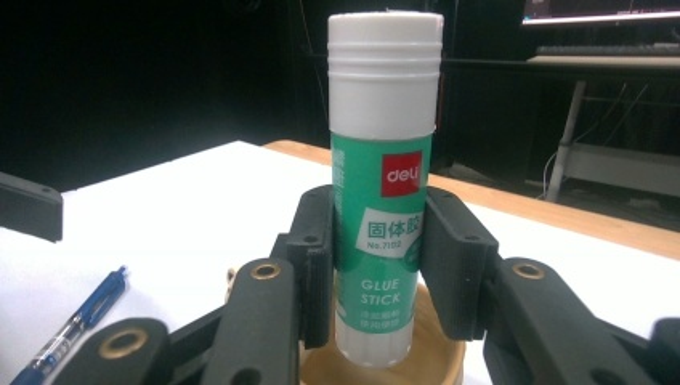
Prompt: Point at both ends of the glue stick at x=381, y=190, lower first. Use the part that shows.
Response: x=373, y=367 and x=388, y=12

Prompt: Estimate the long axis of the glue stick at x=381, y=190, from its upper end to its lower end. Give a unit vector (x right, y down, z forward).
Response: (-0.01, 0.96, 0.29)

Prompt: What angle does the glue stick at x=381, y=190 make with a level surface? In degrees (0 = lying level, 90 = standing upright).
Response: 81 degrees

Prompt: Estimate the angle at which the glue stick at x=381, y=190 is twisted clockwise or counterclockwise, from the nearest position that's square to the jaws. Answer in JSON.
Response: {"direction": "none", "degrees": 0}

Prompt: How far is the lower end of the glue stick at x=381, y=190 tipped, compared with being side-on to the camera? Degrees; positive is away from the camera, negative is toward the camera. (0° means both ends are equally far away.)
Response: 21

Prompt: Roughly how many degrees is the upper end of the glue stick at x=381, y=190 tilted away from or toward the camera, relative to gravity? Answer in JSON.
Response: {"direction": "away", "degrees": 9}

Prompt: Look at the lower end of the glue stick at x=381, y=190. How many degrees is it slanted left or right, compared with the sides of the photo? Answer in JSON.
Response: {"direction": "left", "degrees": 2}

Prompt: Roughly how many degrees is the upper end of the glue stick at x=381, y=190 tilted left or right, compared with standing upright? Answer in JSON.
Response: {"direction": "right", "degrees": 1}

